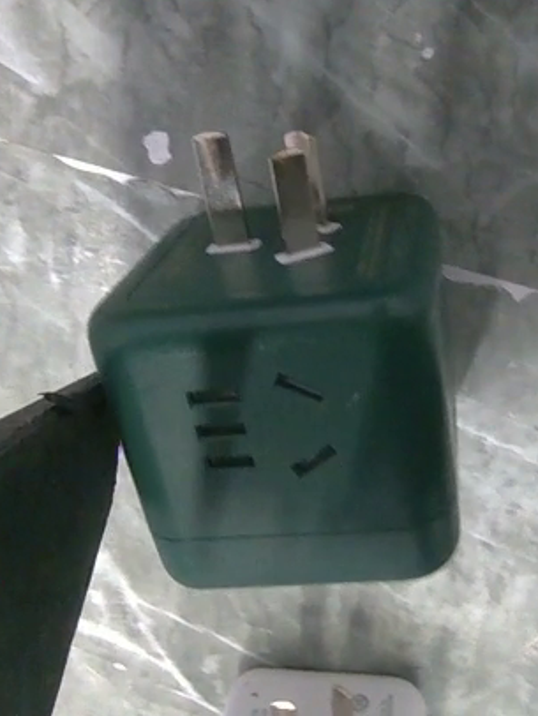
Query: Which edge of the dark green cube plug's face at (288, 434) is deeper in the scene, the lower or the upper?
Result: the lower edge
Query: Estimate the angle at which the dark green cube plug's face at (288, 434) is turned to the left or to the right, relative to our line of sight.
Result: 11 degrees to the left
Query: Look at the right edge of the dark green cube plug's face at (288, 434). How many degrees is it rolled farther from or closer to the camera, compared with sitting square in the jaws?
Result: 2 degrees closer to the camera
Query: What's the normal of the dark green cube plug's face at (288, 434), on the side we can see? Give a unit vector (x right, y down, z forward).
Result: x=-0.18, y=0.46, z=-0.87
